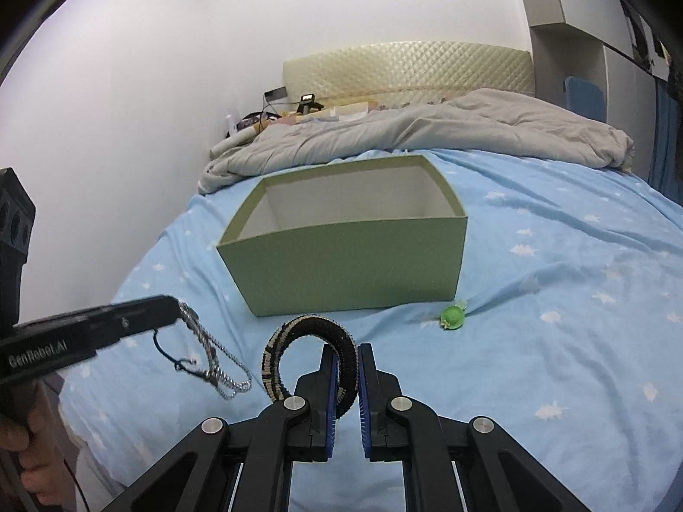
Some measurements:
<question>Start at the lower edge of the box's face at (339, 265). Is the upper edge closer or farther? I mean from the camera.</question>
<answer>Closer.</answer>
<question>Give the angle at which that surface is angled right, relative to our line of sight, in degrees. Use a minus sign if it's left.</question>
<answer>-4</answer>
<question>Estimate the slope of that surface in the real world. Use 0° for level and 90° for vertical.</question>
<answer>87 deg.</answer>
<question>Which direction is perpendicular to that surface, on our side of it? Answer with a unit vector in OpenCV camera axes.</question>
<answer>x=-0.06, y=0.57, z=-0.82</answer>
